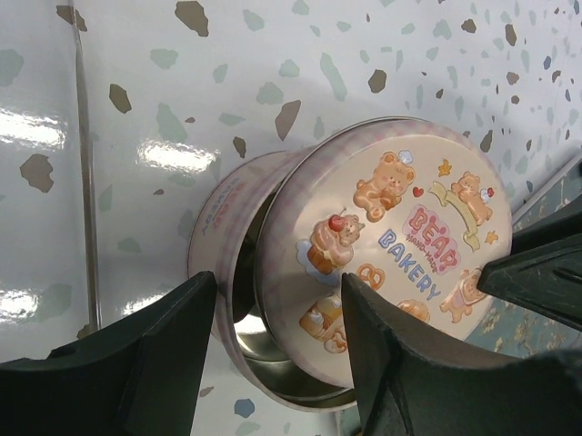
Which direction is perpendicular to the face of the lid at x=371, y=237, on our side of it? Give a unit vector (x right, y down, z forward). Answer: x=0.33, y=0.21, z=-0.92
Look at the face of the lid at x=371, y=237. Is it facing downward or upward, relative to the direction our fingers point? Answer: Upward.
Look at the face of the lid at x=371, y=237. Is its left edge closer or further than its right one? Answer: Closer.
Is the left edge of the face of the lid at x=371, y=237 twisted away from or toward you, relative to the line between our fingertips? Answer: Toward me.
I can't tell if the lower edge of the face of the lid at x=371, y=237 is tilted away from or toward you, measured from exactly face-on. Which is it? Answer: Away from me.
